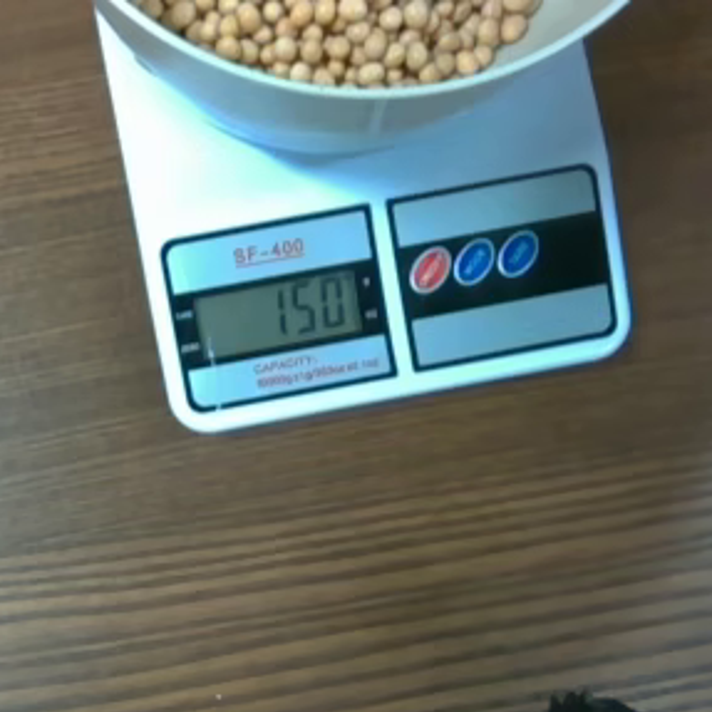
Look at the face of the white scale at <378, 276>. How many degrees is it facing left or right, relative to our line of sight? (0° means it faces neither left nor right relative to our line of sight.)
right by 12°
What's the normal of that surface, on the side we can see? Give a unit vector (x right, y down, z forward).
(0.19, -0.06, -0.98)
